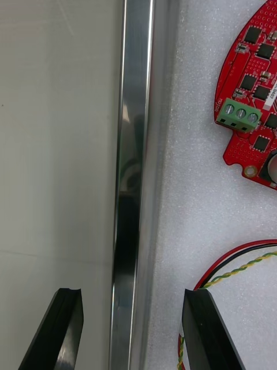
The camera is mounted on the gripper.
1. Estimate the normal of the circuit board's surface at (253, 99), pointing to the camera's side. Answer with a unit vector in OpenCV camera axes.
(-0.26, 0.21, -0.94)
